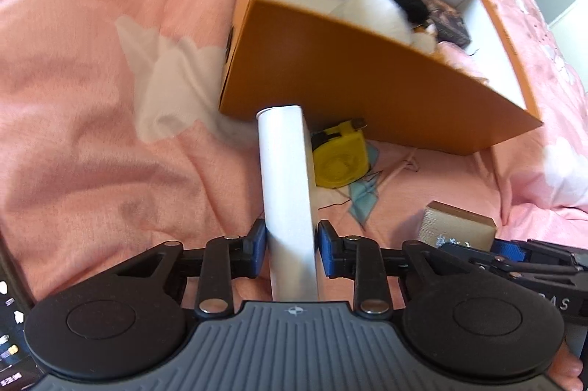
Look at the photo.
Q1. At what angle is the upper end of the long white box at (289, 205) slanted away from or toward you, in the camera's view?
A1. Toward by 4°.

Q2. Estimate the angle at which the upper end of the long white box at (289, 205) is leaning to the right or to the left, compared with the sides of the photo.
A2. Left by 4°.

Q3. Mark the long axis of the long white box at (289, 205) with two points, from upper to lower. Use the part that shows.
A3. (283, 106) and (296, 303)

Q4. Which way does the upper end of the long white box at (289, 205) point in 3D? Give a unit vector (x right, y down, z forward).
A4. [-0.07, -1.00, -0.02]

